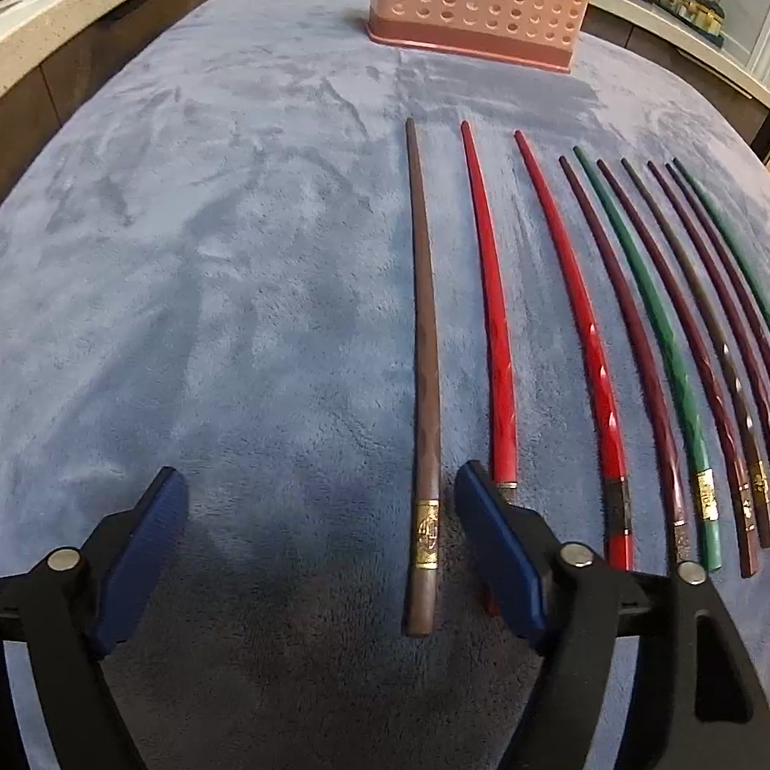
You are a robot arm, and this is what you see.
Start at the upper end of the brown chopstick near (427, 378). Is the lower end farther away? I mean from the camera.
no

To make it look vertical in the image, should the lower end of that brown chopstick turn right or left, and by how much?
turn it left by 1 degree

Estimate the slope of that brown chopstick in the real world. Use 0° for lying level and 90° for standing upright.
1 degree

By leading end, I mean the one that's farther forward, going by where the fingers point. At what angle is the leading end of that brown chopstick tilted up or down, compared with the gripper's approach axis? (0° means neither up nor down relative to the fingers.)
up by 44 degrees

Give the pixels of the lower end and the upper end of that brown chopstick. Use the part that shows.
(418, 637) and (409, 119)

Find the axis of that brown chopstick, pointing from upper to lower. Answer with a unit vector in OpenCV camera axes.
(-0.03, 0.90, -0.44)

